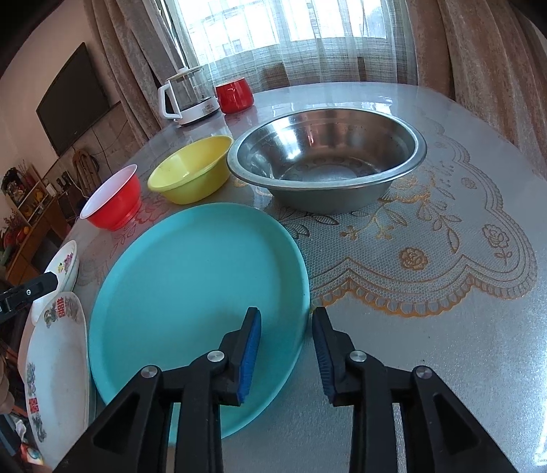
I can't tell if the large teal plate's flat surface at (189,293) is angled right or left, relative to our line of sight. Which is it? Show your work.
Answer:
Normal (right, down, forward): x=-0.25, y=-0.64, z=-0.72
Result: left
